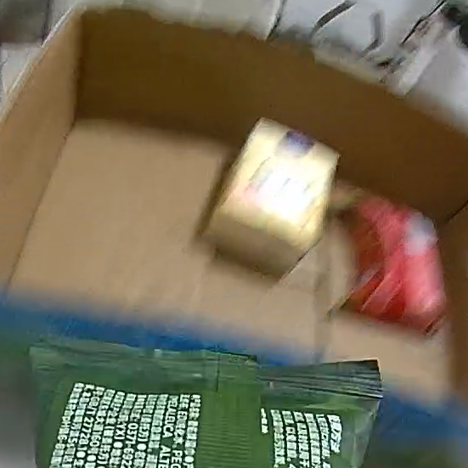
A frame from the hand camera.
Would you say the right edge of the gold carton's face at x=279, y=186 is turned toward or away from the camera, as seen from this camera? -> Away.
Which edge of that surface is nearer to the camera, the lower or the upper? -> Lower.
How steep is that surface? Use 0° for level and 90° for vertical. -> 7 degrees.
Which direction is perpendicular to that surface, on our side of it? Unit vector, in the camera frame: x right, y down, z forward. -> [0.28, -0.54, -0.79]
